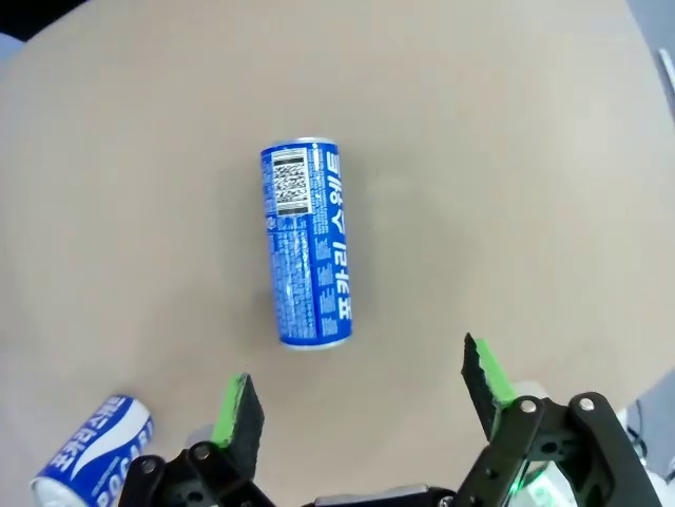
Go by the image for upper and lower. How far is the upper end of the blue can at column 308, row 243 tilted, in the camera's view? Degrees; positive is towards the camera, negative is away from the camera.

2

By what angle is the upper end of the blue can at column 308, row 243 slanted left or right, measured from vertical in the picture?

5 degrees left

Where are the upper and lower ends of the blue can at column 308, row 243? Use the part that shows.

column 299, row 138 and column 318, row 348

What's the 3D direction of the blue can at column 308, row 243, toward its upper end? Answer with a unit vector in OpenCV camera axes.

(-0.09, -0.99, -0.07)

